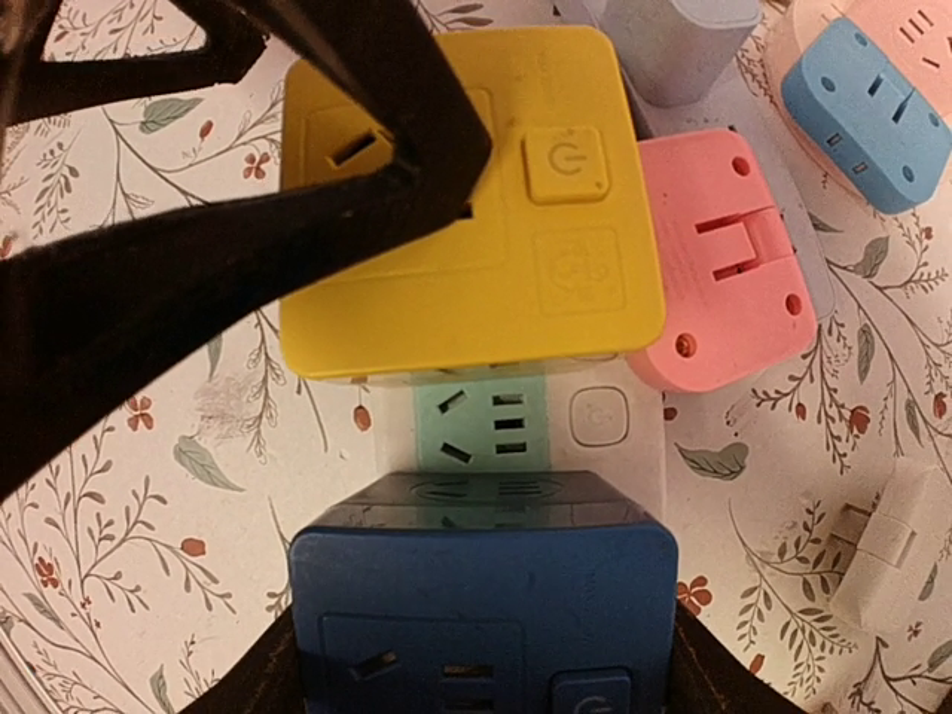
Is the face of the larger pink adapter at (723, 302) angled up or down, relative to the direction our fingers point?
up

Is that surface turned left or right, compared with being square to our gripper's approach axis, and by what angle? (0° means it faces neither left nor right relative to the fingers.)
right by 3°

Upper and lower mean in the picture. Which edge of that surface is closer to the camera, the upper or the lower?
lower

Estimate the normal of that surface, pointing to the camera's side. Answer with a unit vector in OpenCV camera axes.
x=0.04, y=-0.07, z=-1.00

